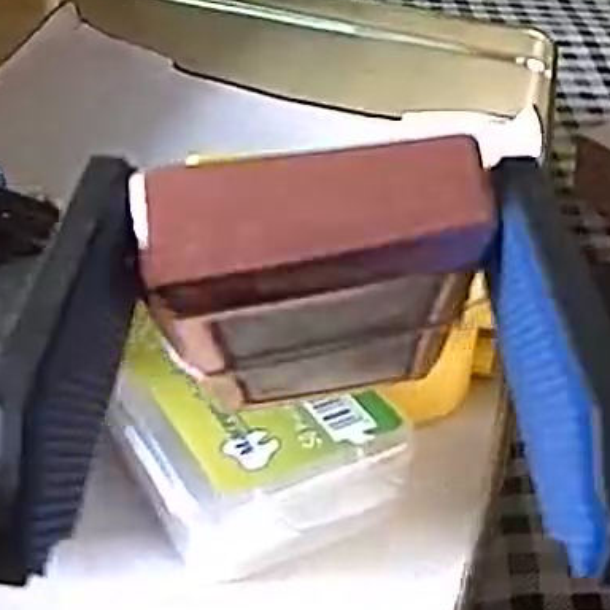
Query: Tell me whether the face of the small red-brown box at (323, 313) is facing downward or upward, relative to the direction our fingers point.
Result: Down
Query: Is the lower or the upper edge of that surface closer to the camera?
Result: Upper
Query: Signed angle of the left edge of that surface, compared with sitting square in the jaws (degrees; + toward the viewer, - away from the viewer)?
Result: 9
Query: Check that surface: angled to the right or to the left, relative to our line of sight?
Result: Right
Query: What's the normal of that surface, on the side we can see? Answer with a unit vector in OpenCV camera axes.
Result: (0.16, 0.88, -0.46)
